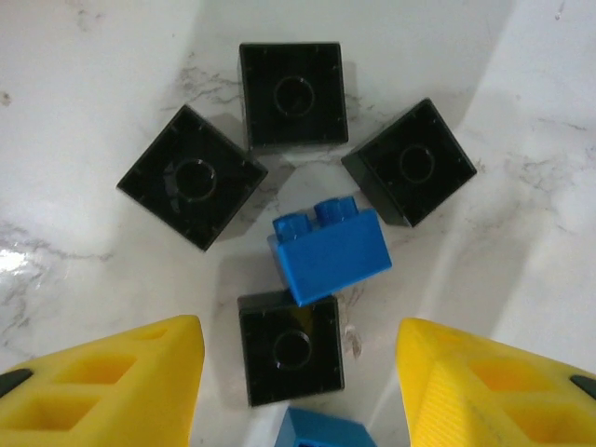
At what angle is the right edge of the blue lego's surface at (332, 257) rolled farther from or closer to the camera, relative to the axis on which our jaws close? Farther from the camera by 11°.
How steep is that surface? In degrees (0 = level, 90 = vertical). 2°.
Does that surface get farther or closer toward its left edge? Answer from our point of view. Closer.
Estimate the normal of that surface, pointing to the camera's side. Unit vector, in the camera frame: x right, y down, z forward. [0.18, 0.02, -0.98]
